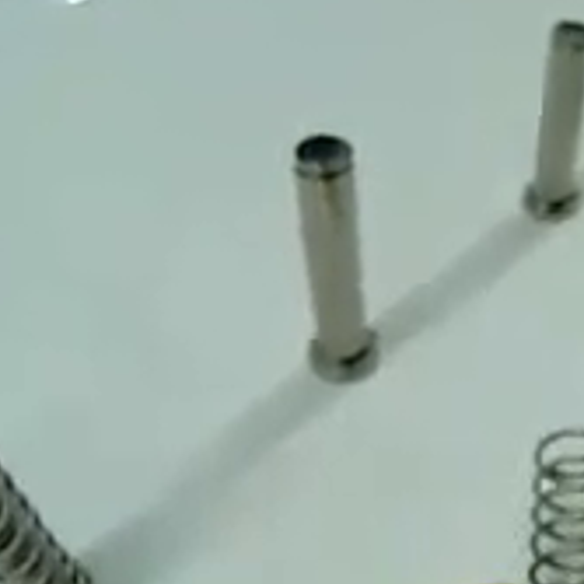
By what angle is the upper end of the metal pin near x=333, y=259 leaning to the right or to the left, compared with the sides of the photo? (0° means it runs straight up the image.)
Left by 6 degrees.
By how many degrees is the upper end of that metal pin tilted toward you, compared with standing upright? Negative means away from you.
1
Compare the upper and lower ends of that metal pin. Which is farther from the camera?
Lower.
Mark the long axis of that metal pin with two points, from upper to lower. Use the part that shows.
x=323, y=136 and x=347, y=382
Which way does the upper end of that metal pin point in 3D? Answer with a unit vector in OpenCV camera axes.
x=-0.12, y=-0.71, z=-0.69
